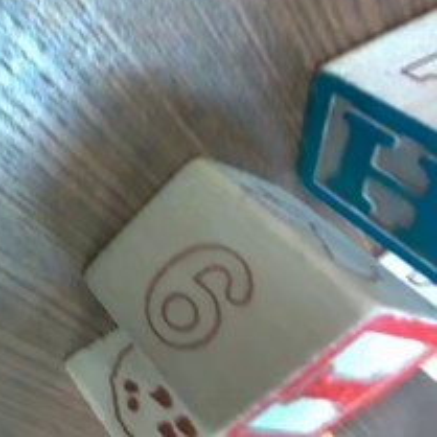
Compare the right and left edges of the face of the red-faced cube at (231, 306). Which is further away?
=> The left edge.
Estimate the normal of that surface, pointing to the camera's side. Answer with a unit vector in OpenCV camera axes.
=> [-0.39, -0.13, -0.91]
